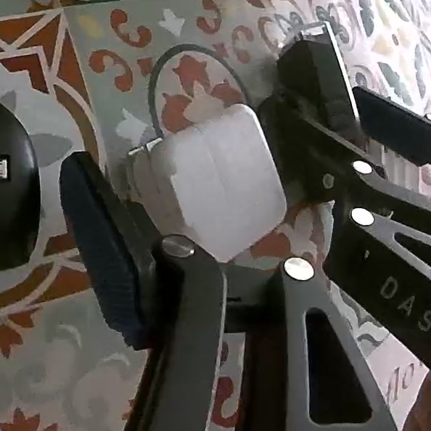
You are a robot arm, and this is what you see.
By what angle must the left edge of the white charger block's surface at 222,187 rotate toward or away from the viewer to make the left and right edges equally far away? turn it away from the viewer by 37°
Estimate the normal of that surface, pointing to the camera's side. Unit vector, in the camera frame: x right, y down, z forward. x=0.59, y=-0.04, z=-0.81
